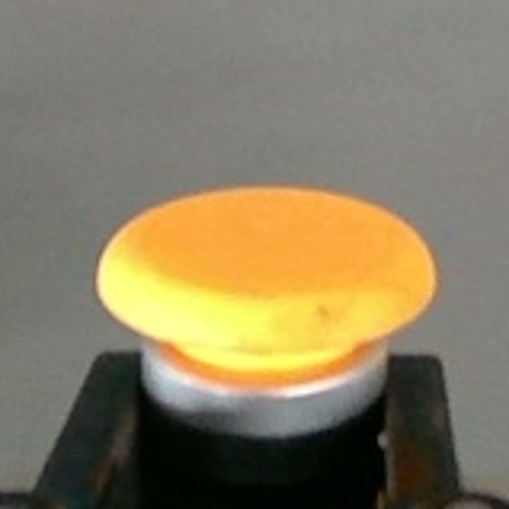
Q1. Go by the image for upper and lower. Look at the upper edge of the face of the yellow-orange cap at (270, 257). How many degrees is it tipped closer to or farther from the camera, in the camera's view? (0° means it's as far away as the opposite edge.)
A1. Farther from the camera by 61°.

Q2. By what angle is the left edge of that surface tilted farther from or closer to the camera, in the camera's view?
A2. 0°.

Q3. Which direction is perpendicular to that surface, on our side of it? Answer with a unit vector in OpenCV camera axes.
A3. x=-0.01, y=-0.87, z=-0.49

